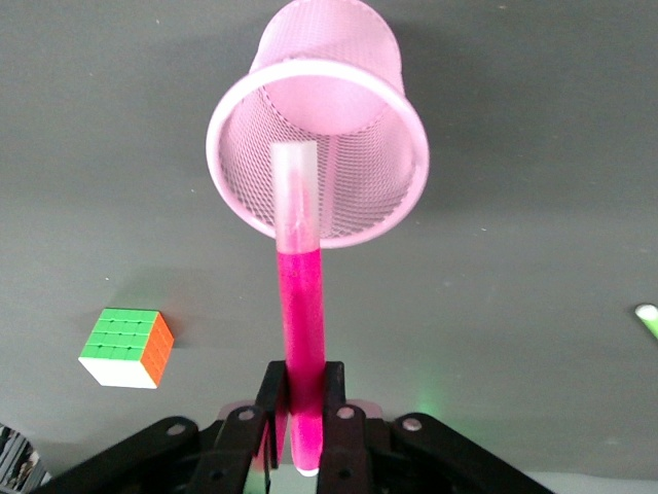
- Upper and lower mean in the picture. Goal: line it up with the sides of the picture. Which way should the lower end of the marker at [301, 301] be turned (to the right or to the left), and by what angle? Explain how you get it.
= Ends: lower [312, 475]; upper [291, 141]
Result: turn it 4° to the left
